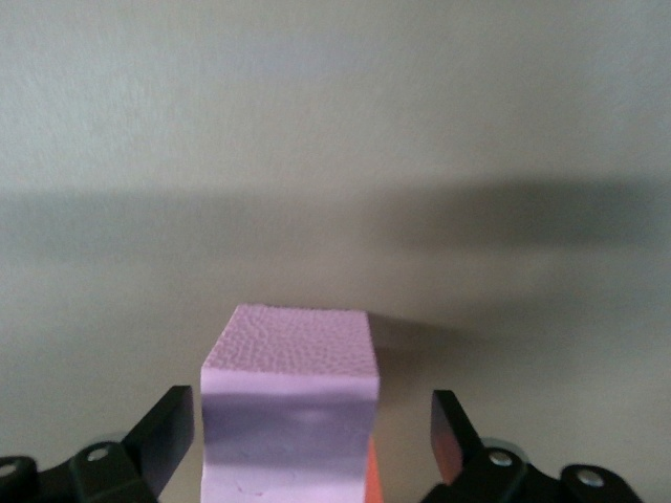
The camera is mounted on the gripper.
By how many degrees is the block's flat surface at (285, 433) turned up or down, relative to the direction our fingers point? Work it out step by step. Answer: Normal (right, down, forward): (0.01, 0.21, -0.98)
Fingers: (0.01, -0.08, 1.00)
Result: Down by 8°.
